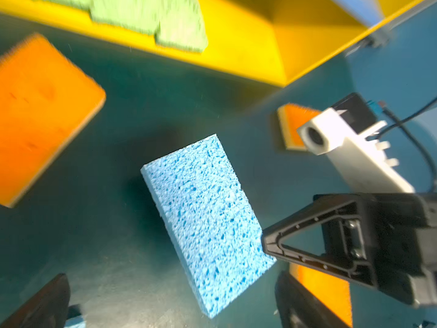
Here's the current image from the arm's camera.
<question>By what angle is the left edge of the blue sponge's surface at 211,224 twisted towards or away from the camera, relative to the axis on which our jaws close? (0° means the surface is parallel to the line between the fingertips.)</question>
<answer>towards by 18°</answer>
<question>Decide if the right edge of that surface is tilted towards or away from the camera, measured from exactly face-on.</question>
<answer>away</answer>
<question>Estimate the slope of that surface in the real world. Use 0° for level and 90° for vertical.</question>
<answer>11°</answer>
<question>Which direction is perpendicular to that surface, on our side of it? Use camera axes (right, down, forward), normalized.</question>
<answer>[0.51, -0.27, -0.82]</answer>
